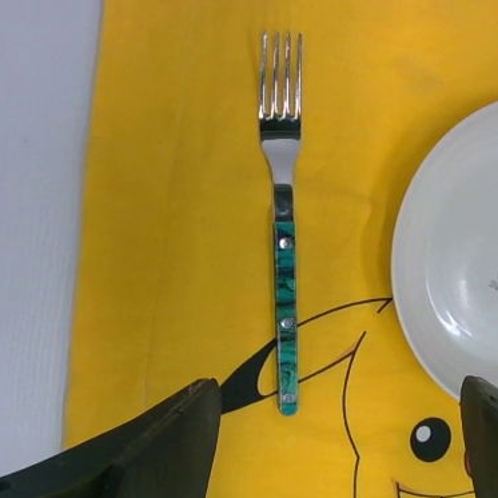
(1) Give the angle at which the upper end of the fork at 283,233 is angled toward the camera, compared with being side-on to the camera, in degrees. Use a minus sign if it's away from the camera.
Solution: -4
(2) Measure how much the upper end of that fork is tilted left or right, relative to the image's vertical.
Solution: left by 2 degrees
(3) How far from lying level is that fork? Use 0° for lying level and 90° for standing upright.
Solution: 3 degrees
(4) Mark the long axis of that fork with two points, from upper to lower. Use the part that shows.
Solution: 276,32 and 289,414
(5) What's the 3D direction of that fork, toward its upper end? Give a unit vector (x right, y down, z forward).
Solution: [-0.03, -1.00, 0.04]
